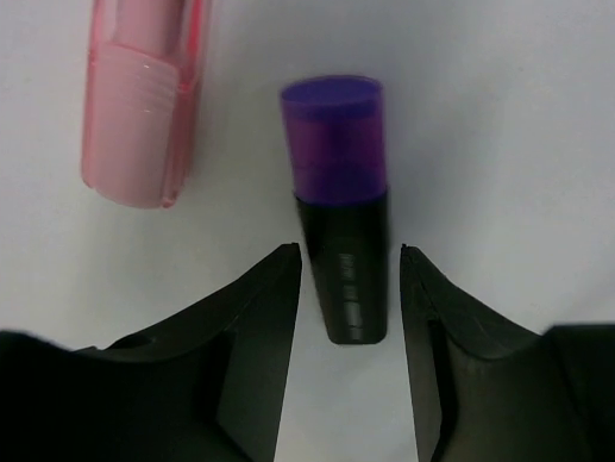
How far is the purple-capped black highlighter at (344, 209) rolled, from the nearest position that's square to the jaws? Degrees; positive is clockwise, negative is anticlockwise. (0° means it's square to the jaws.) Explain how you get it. Ends: upper (332, 75); lower (357, 345)
Axis, lower to upper (right, down, forward): (-0.12, -0.75, -0.65)
Fingers: (0.07, -0.81, 0.58)
Result: -2
